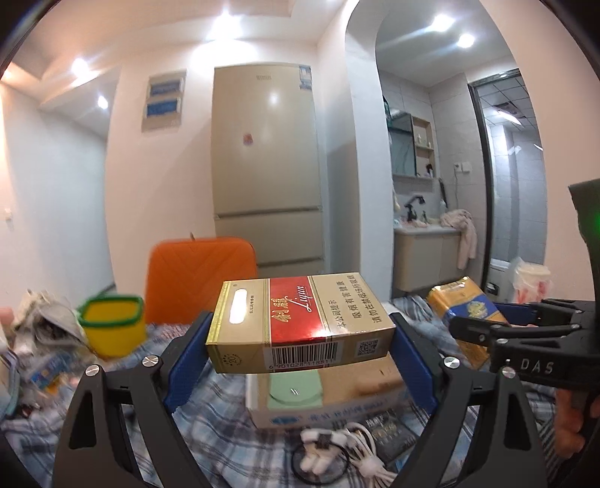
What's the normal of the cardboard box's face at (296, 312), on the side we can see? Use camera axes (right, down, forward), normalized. [-0.01, -0.93, -0.38]
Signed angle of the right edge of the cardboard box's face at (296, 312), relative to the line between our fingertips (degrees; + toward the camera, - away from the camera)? 1
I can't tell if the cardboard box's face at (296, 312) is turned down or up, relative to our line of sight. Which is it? Up
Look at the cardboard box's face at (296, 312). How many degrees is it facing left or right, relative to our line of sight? 2° left
